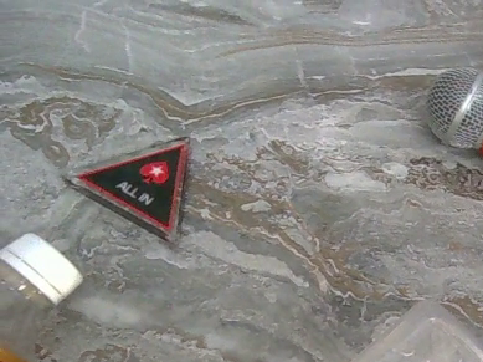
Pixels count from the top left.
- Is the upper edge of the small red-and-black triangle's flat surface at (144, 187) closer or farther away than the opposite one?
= farther away
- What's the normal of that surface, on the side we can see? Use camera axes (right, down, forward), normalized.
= [-0.02, -0.57, -0.82]
